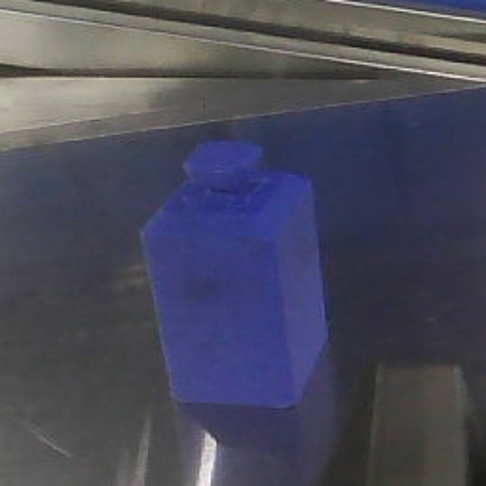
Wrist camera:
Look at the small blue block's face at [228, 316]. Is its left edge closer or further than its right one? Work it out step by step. Normal (right, down, forward): (-0.32, 0.51, -0.80)
Result: Further
